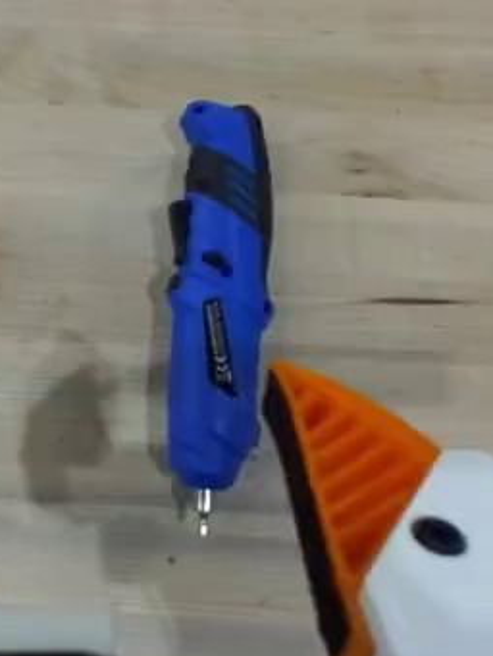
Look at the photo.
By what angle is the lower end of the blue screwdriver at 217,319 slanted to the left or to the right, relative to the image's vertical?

4° to the left

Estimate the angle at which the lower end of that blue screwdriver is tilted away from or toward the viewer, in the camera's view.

10° toward the viewer

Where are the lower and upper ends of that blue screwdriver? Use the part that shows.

204,534 and 231,100

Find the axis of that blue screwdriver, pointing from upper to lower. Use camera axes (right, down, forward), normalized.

x=-0.05, y=0.99, z=-0.15

